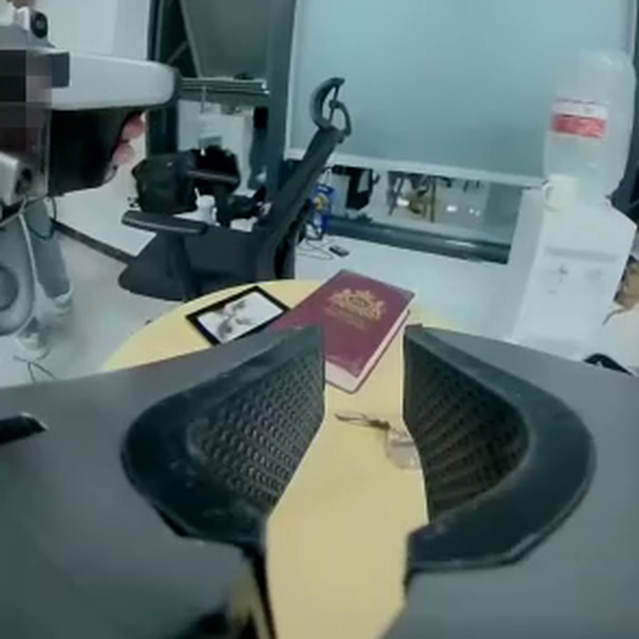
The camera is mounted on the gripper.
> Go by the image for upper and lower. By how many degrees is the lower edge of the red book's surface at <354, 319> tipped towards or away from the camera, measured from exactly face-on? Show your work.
Normal (right, down, forward): (0.03, -0.77, -0.64)
Result: towards by 50 deg
